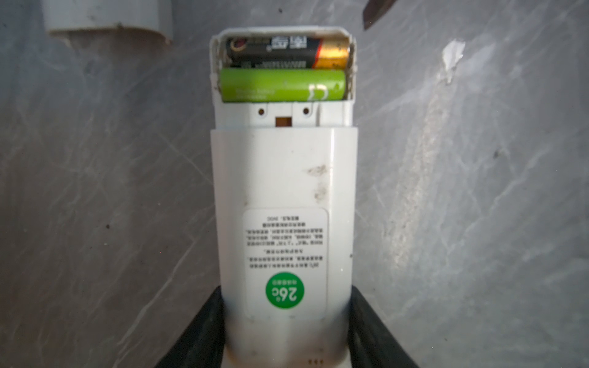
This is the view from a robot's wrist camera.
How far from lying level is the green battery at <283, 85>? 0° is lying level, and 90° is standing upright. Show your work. Ends: right <346, 87>; left <219, 84>
Axis, left to right (right, down, forward): x=1.00, y=0.01, z=0.04
Up: x=-0.10, y=0.18, z=-0.98
Result: 8 degrees
